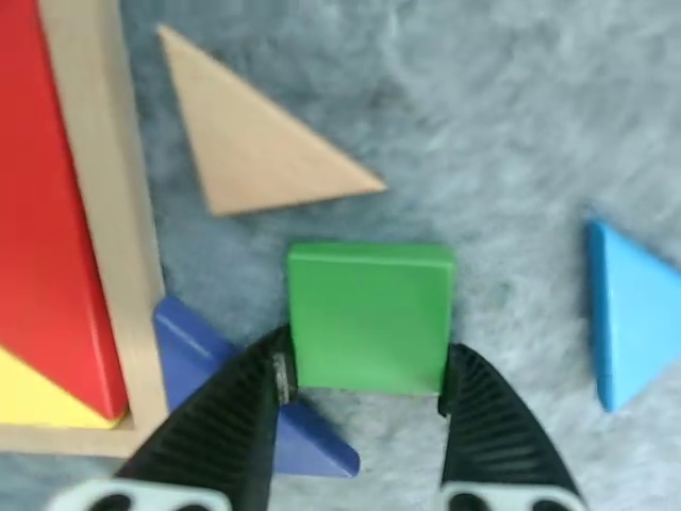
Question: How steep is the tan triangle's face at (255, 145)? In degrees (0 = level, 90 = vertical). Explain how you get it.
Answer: Normal (right, down, forward): (-0.03, 0.38, -0.93)
Up: (-0.05, 0.43, -0.90)
Result: 3 degrees.

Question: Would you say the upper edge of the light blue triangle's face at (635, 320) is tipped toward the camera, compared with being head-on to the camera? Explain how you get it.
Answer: Normal (right, down, forward): (-0.06, 0.40, -0.91)
Result: Yes.

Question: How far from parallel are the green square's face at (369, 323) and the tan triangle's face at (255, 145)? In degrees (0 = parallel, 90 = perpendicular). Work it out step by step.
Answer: Normal (right, down, forward): (-0.13, 0.44, -0.89)
Other normal: (-0.03, 0.38, -0.93)
Result: 7 degrees.

